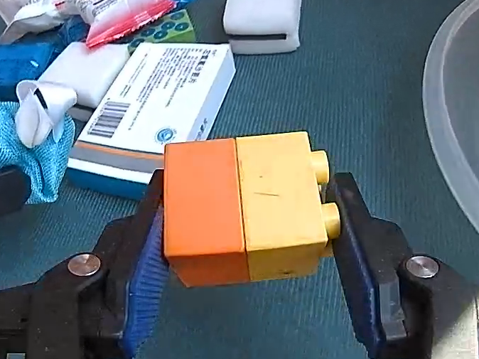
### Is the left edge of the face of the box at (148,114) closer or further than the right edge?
Further

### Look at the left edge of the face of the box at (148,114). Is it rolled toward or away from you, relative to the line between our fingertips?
Away

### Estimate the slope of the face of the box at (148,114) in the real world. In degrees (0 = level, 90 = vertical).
1°

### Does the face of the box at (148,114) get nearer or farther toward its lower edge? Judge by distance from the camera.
Nearer

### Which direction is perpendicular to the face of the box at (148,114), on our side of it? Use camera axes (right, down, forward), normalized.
(-0.20, -0.55, -0.81)

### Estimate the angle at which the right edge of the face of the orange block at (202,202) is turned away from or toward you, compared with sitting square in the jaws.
3° toward

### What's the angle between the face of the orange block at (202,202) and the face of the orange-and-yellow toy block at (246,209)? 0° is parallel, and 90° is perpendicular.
1°

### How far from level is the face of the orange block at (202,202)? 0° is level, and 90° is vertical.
8°

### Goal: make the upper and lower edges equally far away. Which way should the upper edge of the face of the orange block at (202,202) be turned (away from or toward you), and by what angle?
Turn it 28° toward me

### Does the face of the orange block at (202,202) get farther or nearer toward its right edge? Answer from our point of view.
Nearer

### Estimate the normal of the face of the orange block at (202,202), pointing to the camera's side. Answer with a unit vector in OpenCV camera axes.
(-0.07, -0.50, -0.86)

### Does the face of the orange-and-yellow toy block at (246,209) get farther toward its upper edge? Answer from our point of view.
Yes

